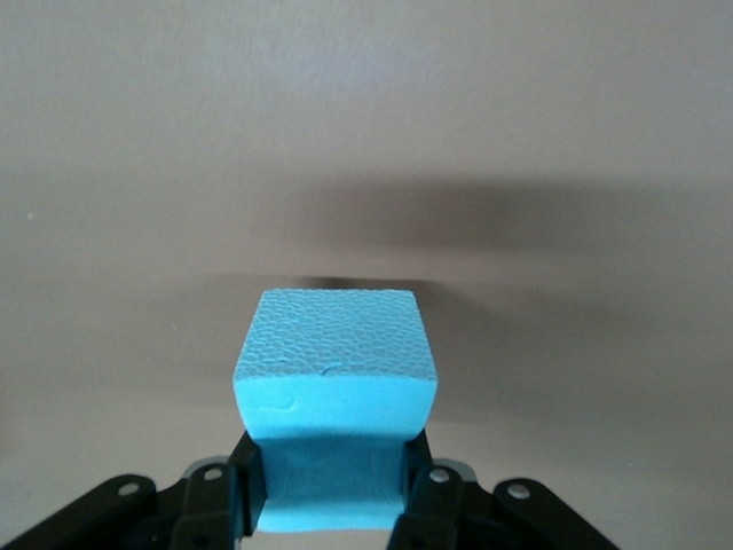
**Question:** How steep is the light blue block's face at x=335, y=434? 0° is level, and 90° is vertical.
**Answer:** 6°

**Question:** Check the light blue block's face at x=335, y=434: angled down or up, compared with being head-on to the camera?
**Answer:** Down

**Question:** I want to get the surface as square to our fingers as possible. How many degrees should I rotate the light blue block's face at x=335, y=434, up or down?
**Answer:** Turn it up by 13°

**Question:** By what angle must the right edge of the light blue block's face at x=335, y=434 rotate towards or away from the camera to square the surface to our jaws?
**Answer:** Turn it towards the camera by 1°

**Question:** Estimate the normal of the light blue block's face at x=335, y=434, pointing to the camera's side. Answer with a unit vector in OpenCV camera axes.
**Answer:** [0.02, 0.33, -0.94]

